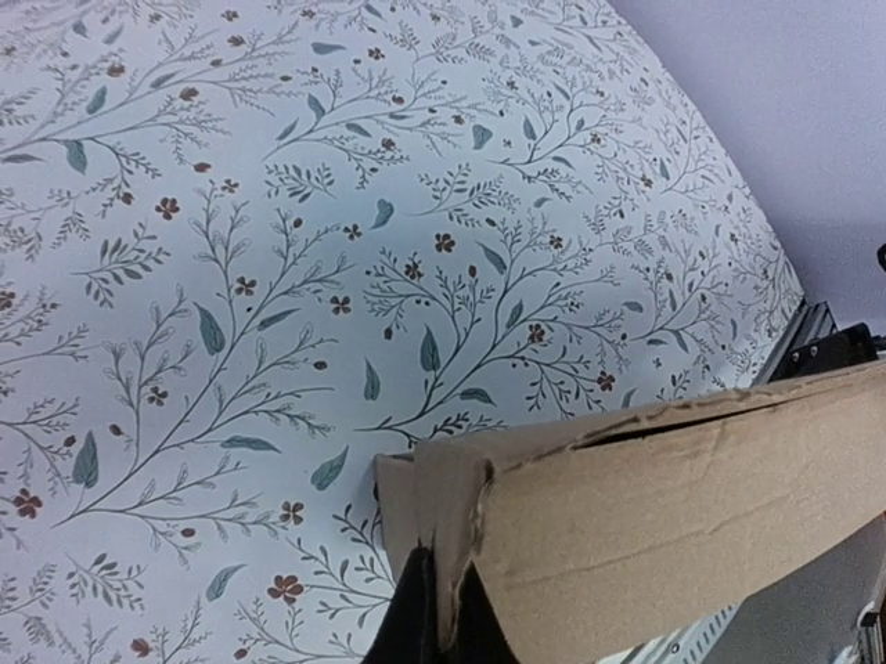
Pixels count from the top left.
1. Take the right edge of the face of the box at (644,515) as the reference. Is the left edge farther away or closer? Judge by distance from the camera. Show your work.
Normal (right, down, forward): [0.22, -0.23, -0.95]
Result: closer
